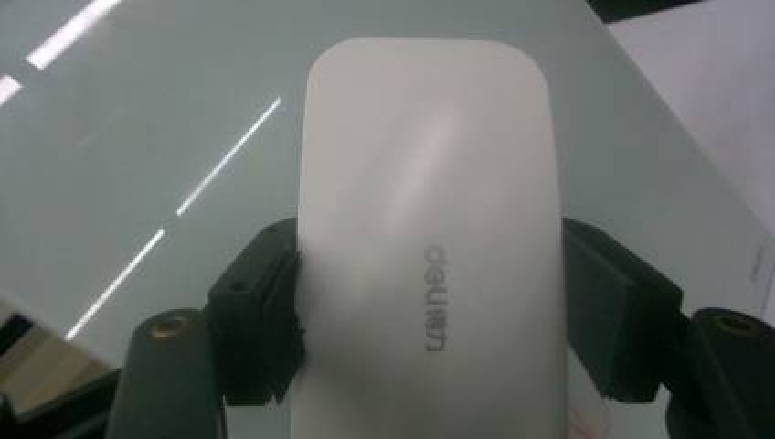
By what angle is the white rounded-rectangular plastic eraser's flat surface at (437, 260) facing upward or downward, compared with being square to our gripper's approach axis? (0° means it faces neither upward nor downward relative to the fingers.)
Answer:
26 degrees up
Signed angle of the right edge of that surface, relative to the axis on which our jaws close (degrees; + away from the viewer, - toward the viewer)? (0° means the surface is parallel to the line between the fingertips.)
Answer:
0
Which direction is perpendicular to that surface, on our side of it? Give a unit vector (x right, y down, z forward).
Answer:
(0.00, -0.16, -0.99)
